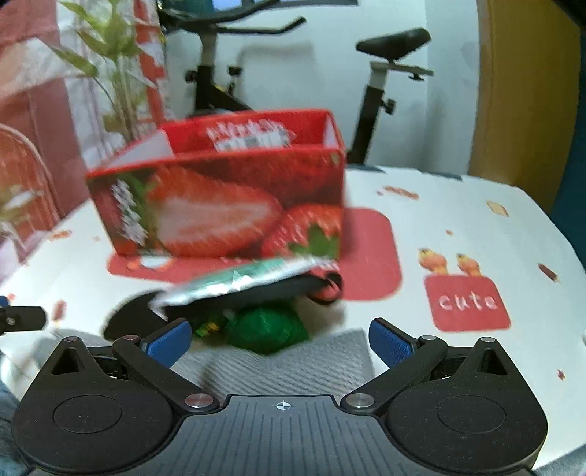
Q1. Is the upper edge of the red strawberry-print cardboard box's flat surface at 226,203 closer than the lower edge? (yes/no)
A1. Yes.

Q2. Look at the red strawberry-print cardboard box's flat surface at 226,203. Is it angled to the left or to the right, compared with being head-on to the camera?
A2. To the left.

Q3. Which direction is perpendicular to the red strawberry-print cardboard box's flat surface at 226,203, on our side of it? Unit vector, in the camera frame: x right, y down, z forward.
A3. (-0.09, 0.59, -0.81)

